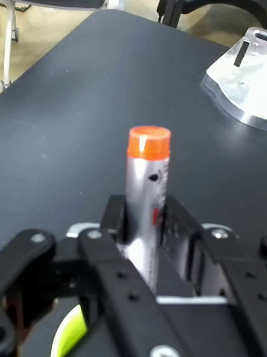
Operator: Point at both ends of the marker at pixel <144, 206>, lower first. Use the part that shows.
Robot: <138, 290> and <150, 126>
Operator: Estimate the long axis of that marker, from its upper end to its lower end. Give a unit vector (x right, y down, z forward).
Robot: x=-0.06, y=0.96, z=0.29
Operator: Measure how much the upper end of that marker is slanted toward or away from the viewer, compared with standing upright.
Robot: Away from the viewer by 29°.
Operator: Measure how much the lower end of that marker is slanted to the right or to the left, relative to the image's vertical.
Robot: To the left by 4°.
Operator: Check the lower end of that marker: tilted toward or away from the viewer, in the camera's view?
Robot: Away from the viewer.
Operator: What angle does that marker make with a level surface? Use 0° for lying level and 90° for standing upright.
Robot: 57°.
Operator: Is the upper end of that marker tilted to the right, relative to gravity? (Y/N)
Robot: N
